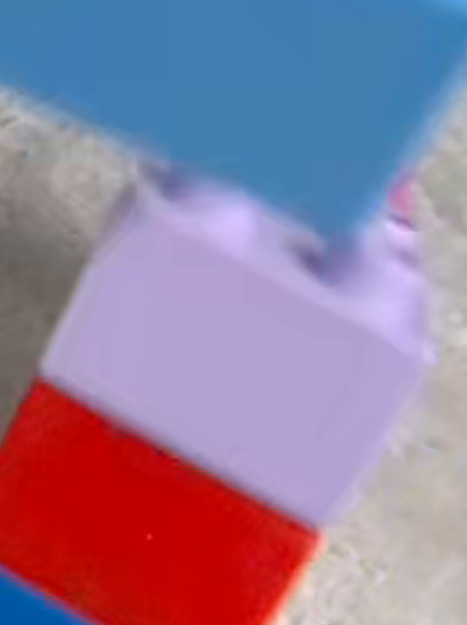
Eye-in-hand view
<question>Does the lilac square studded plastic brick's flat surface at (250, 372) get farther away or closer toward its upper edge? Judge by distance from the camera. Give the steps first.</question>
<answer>Normal (right, down, forward): (-0.14, 0.44, -0.89)
Result: Closer</answer>
